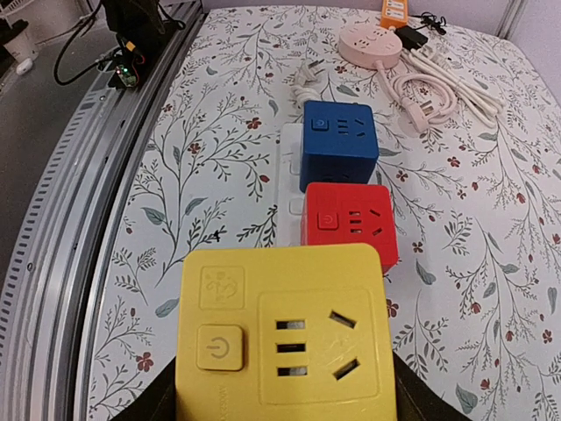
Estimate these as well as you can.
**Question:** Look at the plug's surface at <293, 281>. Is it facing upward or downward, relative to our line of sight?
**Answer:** up

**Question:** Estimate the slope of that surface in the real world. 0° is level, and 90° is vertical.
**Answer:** 1 degree

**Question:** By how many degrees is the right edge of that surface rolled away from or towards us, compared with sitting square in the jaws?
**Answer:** 0 degrees

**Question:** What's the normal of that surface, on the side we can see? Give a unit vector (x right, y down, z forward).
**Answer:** [-0.01, -0.46, -0.89]

